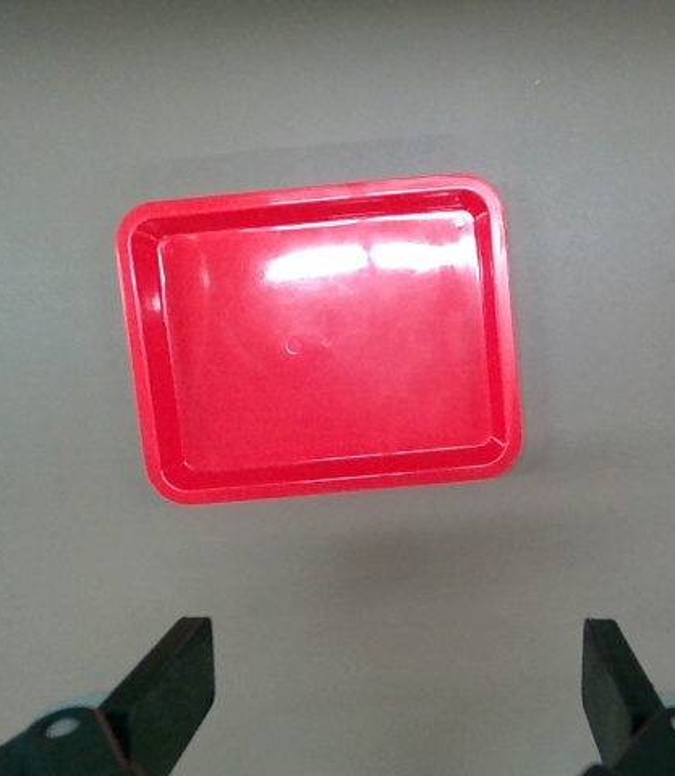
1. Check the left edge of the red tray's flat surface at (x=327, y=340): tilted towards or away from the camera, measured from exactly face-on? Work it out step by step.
Normal (right, down, forward): (-0.15, 0.09, -0.98)
Result: Away.
